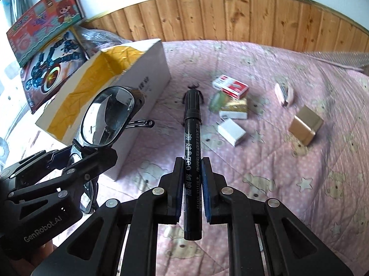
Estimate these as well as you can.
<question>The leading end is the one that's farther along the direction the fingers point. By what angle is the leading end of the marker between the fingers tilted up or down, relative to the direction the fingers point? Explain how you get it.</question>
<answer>Ends: upper x=192, y=89; lower x=192, y=240
Axis, lower to upper (right, down, forward): [0.02, -0.92, 0.39]
Fingers: [0.04, -0.35, 0.93]
Result: 46 deg up</answer>
